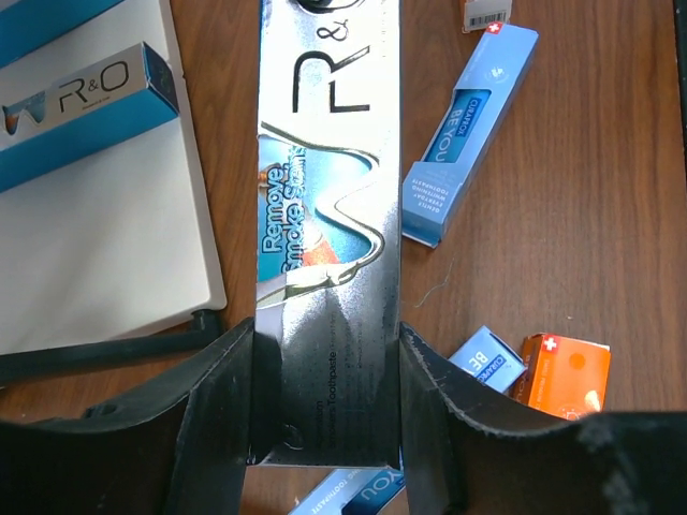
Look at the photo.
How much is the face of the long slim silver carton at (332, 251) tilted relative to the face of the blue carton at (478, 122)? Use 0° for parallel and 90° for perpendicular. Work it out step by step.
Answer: Normal (right, down, forward): x=-0.09, y=-0.16, z=-0.98
Other normal: x=-0.23, y=-0.29, z=-0.93
Result: 11°.
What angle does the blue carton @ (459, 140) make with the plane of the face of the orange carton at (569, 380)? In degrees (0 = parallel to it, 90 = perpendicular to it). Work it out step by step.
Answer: Ends: upper (517, 24); lower (411, 238)
Axis, lower to upper (right, down, forward): x=0.46, y=-0.87, z=0.17
Other normal: x=-0.23, y=-0.28, z=-0.93
Result: 1°.
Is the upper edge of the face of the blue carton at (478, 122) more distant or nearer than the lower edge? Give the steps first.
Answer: Normal (right, down, forward): x=-0.23, y=-0.29, z=-0.93
Result: More distant.
